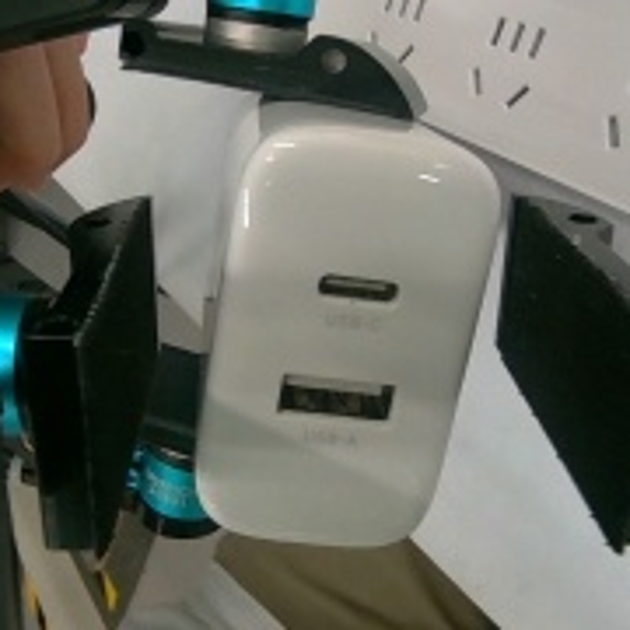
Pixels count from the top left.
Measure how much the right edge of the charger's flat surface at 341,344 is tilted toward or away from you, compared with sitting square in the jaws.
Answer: toward me by 3°
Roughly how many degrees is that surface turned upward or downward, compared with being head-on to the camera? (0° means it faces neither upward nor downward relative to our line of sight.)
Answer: downward by 24°
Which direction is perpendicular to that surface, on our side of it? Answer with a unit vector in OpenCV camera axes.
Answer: (0.03, 0.37, -0.93)
